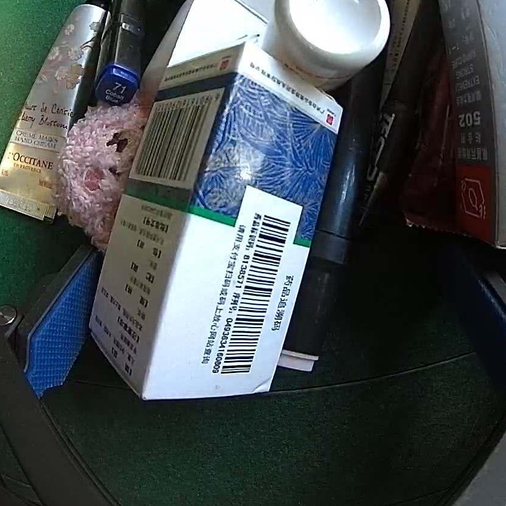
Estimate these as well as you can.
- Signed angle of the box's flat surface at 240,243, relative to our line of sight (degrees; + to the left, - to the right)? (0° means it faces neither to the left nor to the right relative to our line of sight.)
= -34
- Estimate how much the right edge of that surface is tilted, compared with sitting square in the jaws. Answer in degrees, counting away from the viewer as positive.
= 38
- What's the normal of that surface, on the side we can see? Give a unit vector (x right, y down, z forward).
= x=0.59, y=0.16, z=-0.79
